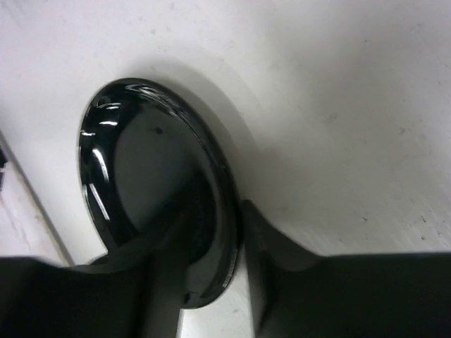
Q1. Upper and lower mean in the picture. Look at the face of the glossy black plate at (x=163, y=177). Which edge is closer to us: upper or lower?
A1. The upper edge

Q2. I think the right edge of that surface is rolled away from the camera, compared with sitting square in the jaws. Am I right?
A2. No

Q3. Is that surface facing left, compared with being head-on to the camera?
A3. Yes

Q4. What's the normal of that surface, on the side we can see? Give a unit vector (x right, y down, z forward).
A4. [-0.57, 0.21, -0.80]

